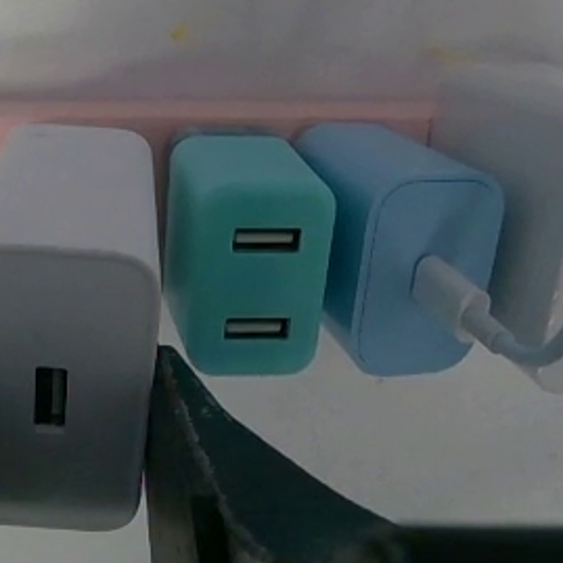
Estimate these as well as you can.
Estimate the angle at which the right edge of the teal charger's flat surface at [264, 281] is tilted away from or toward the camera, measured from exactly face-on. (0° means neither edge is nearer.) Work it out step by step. Normal (right, down, forward): [0.22, 0.38, -0.90]
Result: Away from the camera by 13 degrees.
